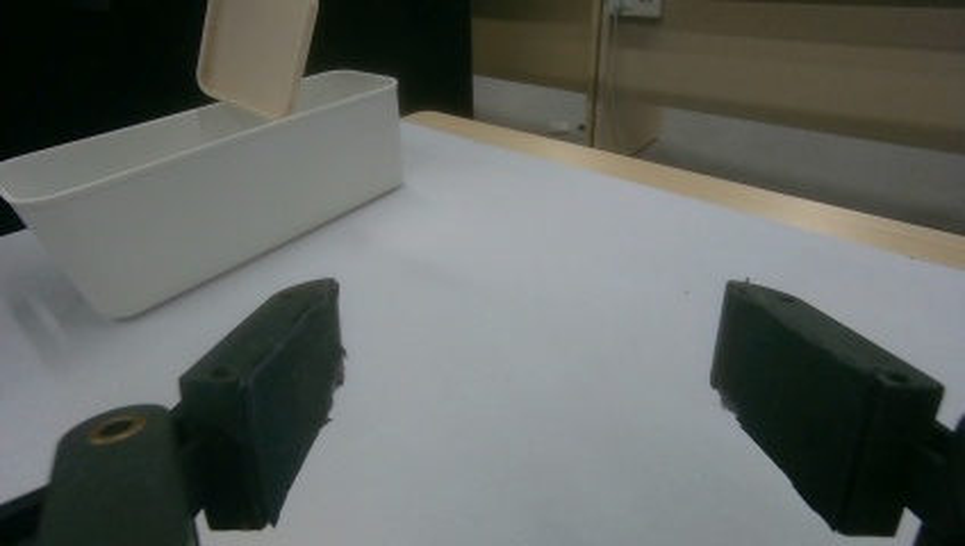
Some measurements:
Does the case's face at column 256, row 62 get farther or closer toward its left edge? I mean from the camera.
farther
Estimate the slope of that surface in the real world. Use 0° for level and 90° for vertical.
61°
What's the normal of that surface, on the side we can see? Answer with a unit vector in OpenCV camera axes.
x=-0.40, y=0.10, z=-0.91
